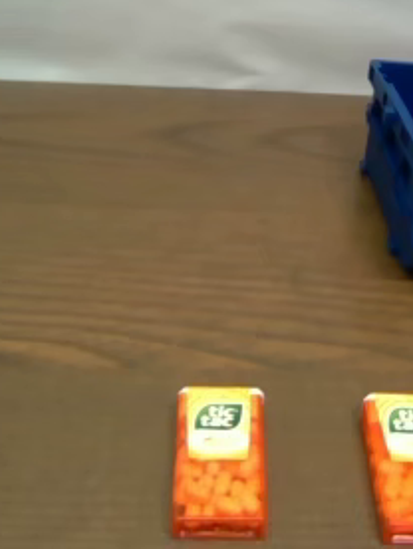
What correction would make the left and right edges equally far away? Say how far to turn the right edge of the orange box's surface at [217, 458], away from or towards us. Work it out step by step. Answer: Normal (right, down, forward): (0.02, -0.74, -0.67)
Result: turn it 2° towards us
